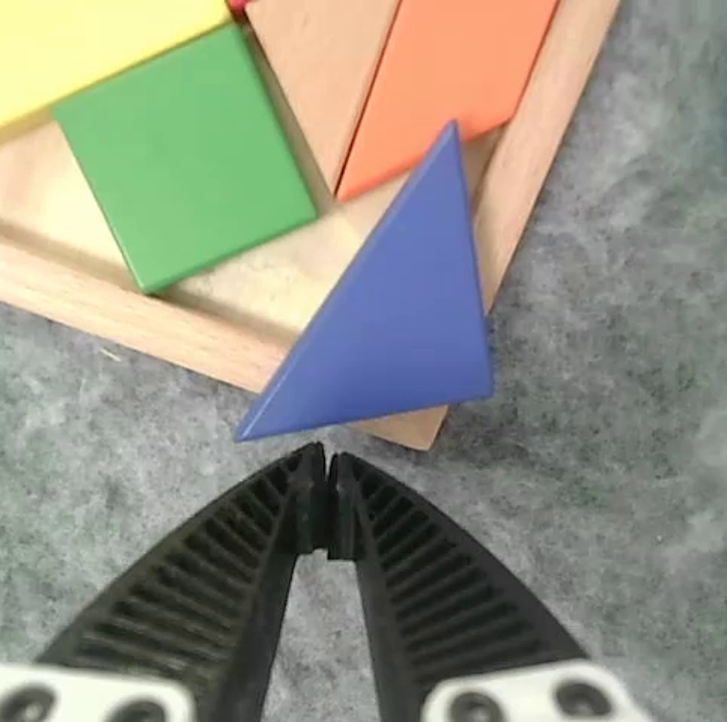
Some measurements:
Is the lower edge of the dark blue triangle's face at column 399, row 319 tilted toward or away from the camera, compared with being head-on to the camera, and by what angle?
away by 2 degrees
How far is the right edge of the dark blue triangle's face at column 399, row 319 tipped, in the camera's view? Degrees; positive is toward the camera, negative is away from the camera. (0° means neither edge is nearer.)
-6
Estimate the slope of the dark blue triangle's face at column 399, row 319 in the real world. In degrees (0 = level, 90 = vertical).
5 degrees
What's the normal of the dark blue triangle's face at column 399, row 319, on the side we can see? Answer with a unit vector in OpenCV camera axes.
(0.06, 0.10, -0.99)
